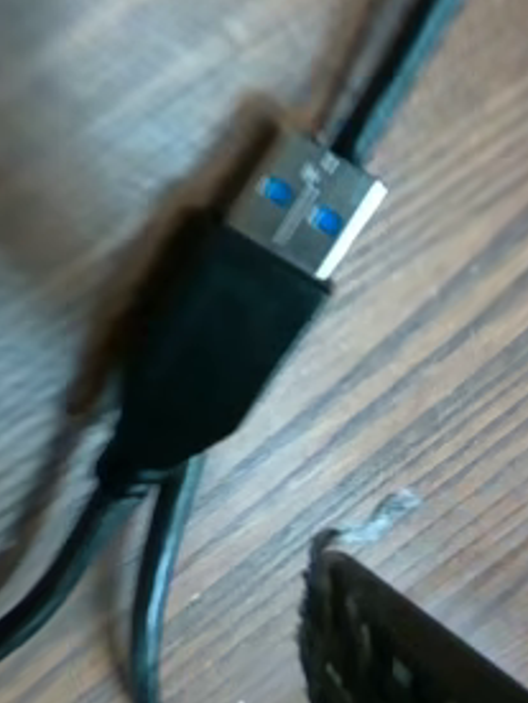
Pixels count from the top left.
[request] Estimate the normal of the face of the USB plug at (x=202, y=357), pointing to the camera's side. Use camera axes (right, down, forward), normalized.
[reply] x=0.05, y=0.51, z=-0.86
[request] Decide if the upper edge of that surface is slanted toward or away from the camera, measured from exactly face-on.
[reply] toward the camera
